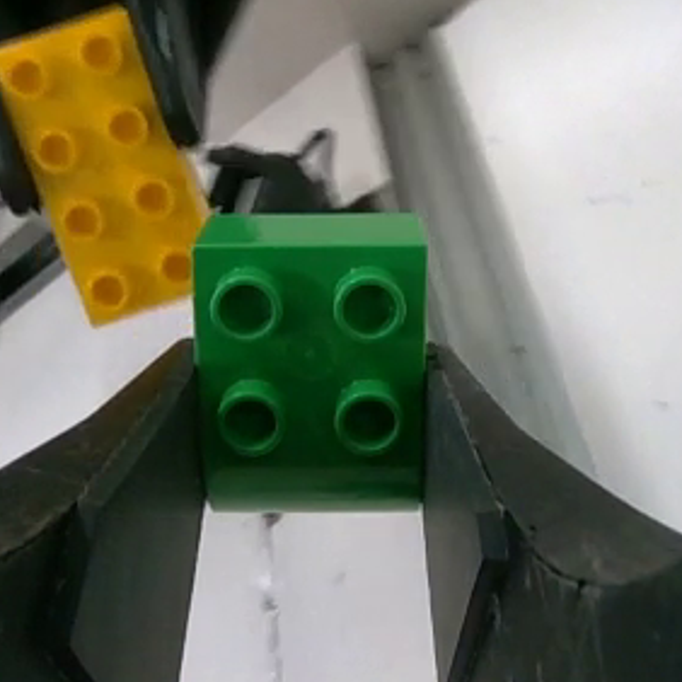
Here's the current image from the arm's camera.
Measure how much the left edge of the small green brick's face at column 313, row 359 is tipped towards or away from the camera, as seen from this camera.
4 degrees away from the camera
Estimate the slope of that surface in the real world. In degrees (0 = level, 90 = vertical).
63 degrees
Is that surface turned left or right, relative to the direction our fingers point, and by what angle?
1 degree left
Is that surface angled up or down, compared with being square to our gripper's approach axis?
up
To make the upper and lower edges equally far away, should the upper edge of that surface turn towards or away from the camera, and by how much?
turn it 21 degrees away from the camera
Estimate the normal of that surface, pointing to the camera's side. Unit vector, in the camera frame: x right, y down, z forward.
(-0.03, 0.34, -0.94)
